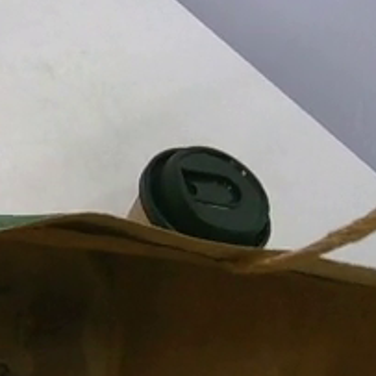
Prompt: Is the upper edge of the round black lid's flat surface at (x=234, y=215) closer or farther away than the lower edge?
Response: farther away

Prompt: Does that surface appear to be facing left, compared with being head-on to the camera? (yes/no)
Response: no

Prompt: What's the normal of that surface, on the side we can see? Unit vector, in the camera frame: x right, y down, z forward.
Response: x=0.48, y=-0.66, z=-0.58

